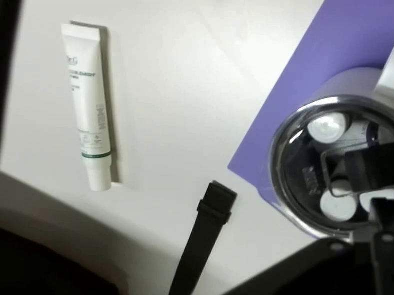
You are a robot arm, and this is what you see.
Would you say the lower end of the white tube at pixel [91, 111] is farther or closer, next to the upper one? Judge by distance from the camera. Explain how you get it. Ends: lower [102, 190]; upper [79, 25]
Axis, upper to lower (right, down, forward): [0.01, 0.94, 0.34]
Result: farther
